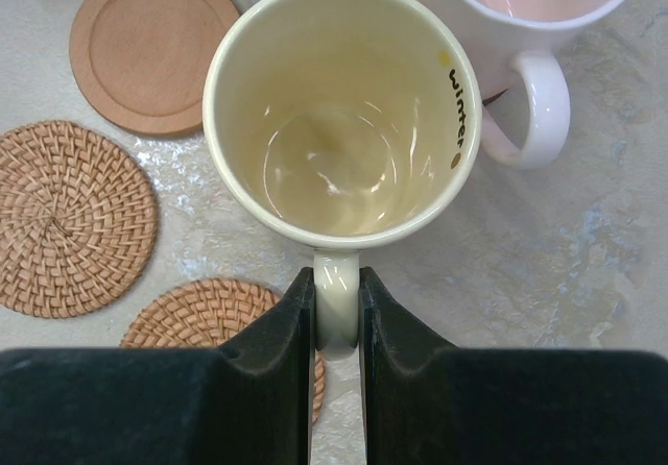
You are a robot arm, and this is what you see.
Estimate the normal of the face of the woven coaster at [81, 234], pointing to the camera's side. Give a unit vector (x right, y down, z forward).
[0.06, -0.02, -1.00]
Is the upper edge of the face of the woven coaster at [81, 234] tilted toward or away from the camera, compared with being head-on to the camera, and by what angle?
1° away from the camera
